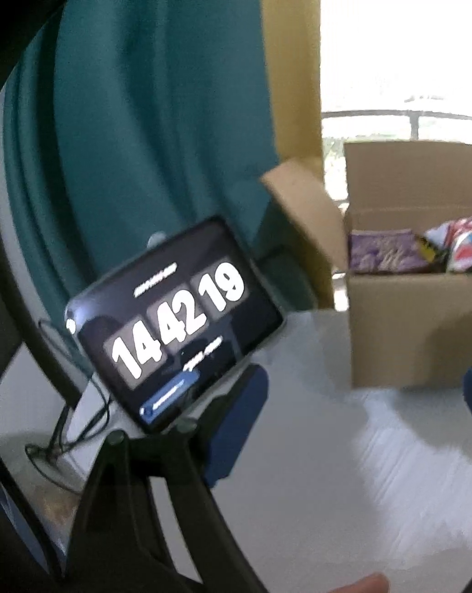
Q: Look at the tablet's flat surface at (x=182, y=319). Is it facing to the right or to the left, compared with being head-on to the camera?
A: Right.
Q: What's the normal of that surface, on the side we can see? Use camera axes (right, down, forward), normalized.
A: (0.34, -0.16, -0.93)
